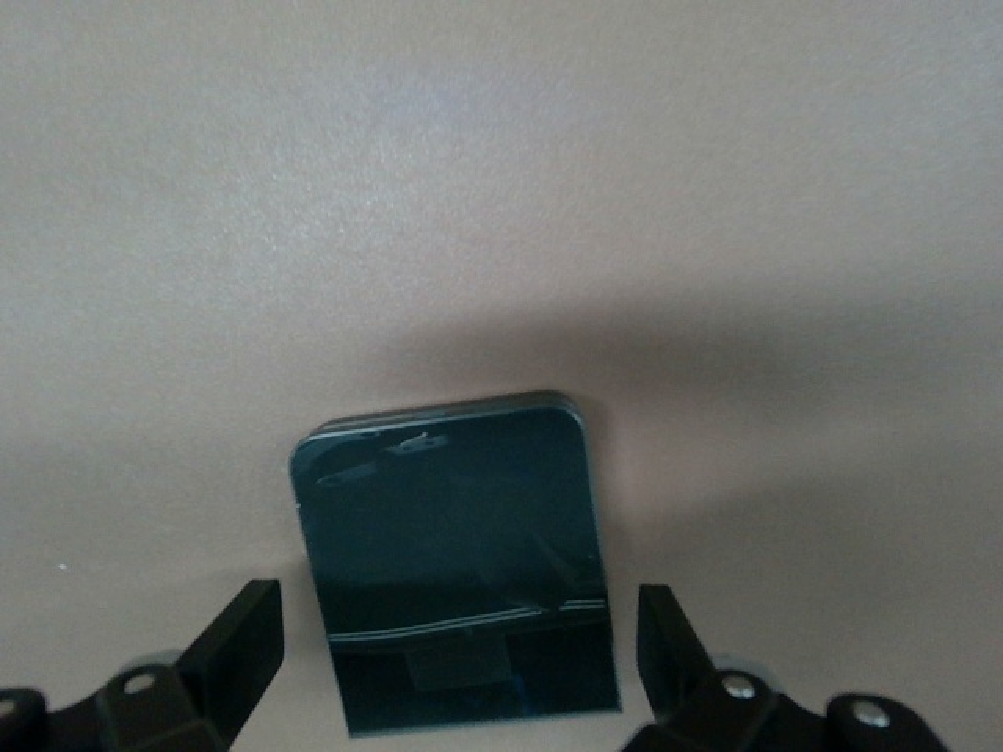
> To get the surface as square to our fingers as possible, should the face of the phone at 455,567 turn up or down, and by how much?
0°
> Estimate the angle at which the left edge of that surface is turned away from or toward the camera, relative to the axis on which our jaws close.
3° away
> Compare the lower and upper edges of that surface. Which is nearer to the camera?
upper
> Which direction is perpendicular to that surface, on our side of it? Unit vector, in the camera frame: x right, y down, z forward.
(-0.05, 0.11, -0.99)
